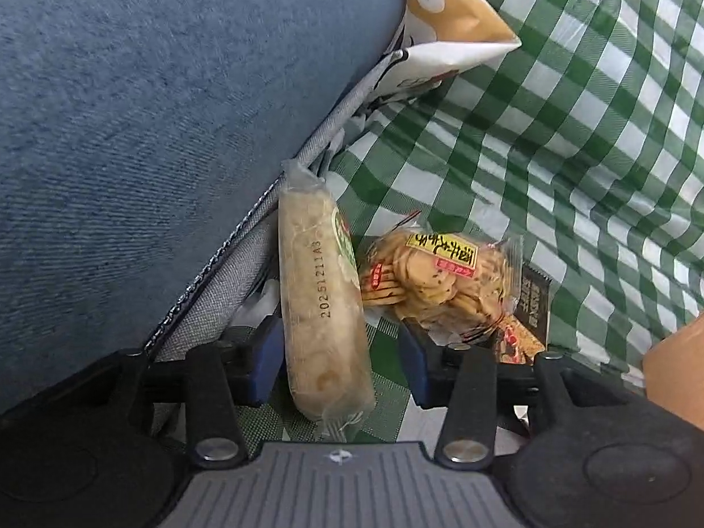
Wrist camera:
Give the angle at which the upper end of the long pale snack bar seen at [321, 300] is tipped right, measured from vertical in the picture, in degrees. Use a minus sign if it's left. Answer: -8
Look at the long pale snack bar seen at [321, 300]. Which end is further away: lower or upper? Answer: the upper end
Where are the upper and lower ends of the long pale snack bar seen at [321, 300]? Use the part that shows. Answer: [304, 158] and [341, 441]
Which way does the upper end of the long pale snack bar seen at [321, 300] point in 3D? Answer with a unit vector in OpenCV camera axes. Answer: x=-0.15, y=-0.78, z=0.61
